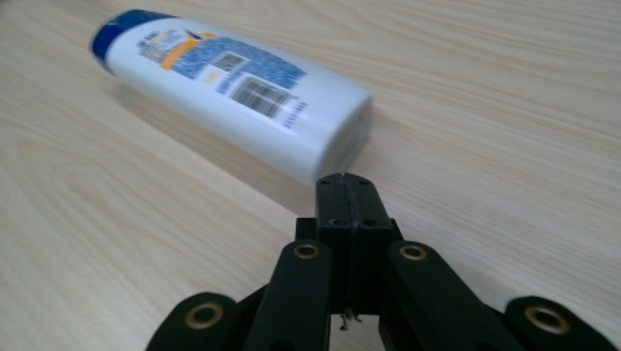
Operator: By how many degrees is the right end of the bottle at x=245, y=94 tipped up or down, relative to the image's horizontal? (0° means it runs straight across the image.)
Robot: Down by 26°.
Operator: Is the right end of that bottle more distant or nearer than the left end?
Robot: Nearer.
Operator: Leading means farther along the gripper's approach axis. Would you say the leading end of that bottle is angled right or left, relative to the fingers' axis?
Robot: Left.
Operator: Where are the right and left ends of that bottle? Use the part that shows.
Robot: x=360, y=151 and x=99, y=22
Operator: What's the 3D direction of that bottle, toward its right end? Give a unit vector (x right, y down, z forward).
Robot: x=0.81, y=0.46, z=-0.36
